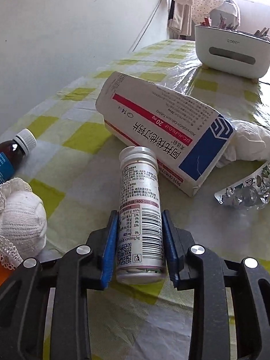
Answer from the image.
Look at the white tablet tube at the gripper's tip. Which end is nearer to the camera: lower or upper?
Lower
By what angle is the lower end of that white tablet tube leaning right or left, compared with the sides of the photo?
2 deg right
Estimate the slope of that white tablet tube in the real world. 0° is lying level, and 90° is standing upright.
4 deg
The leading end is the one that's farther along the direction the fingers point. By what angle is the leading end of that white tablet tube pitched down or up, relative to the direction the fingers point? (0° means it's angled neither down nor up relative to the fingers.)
32 deg up
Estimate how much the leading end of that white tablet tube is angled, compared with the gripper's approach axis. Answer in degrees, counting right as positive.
-1
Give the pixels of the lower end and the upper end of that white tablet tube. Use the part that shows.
(x=142, y=285) and (x=138, y=146)
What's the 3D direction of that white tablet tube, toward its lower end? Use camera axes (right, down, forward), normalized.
x=0.00, y=0.75, z=-0.66
